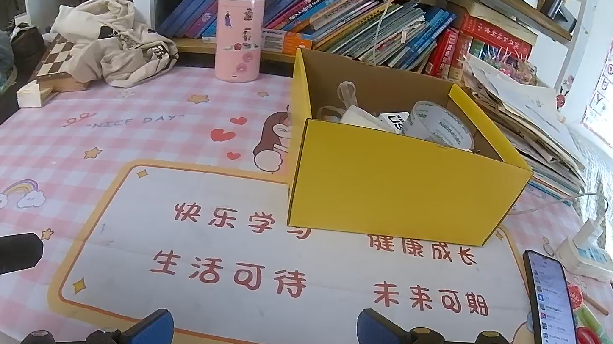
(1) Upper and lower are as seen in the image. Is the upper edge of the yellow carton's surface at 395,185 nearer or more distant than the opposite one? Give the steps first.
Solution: Normal (right, down, forward): [0.03, 0.62, -0.78]
Result: Nearer.
